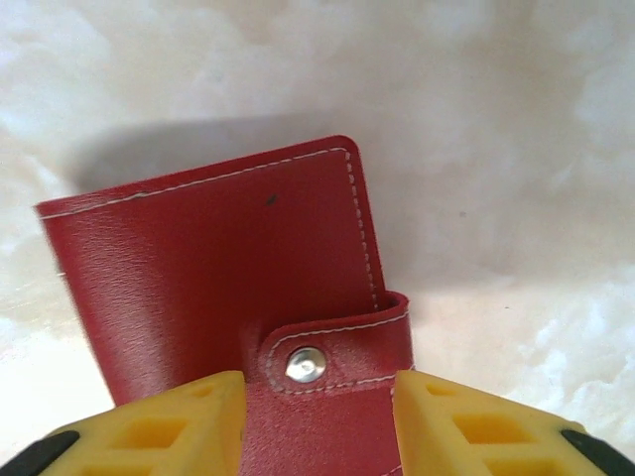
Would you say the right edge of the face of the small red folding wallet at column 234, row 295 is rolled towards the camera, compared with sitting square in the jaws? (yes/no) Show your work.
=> Normal (right, down, forward): (0.14, 0.22, -0.96)
Line between the fingertips: (1.00, 0.00, 0.00)
Result: No.
